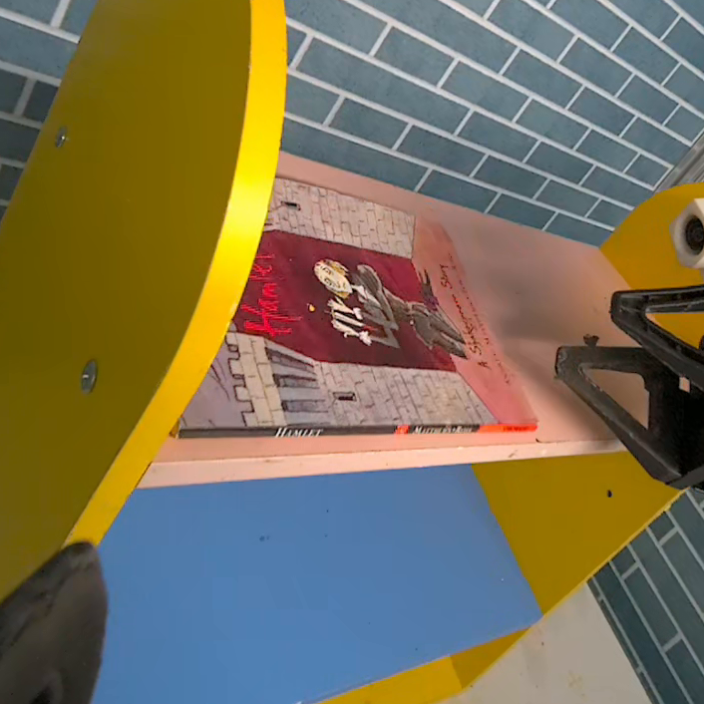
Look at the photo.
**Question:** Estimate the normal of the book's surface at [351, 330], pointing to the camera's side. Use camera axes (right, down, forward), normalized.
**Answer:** (0.50, -0.63, -0.59)

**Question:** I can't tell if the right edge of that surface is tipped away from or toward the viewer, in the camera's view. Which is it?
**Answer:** Away.

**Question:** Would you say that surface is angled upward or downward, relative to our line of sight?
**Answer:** Up.

